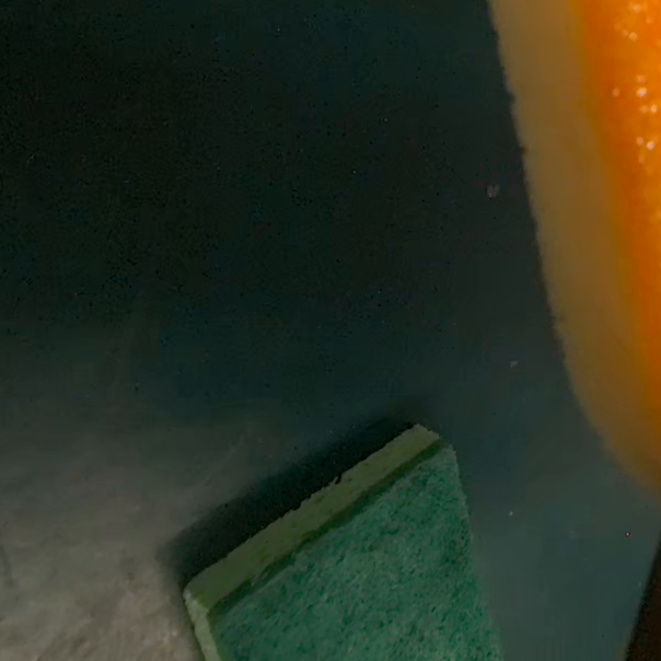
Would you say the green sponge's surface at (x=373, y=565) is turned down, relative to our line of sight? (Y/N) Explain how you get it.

Normal (right, down, forward): x=0.45, y=0.20, z=-0.87
Result: Y

